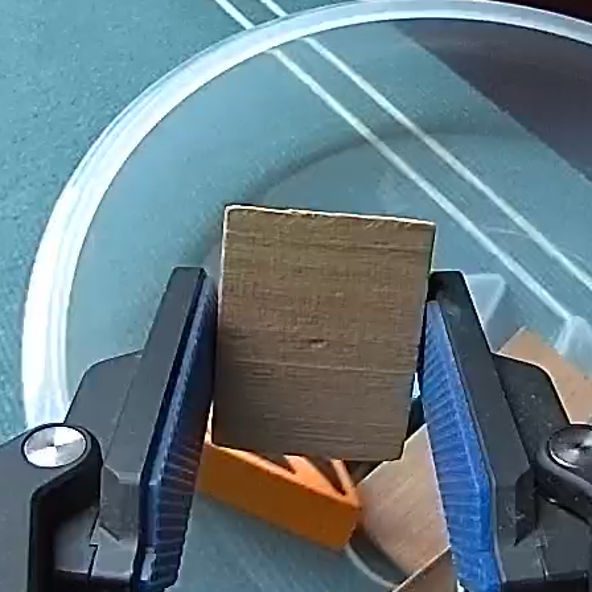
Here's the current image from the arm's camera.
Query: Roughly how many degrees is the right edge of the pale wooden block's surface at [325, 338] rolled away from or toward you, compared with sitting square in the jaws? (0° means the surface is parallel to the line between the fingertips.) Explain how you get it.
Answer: Normal (right, down, forward): (-0.04, 0.33, -0.94)
Line between the fingertips: (1.00, 0.00, 0.00)
Result: Toward by 2°
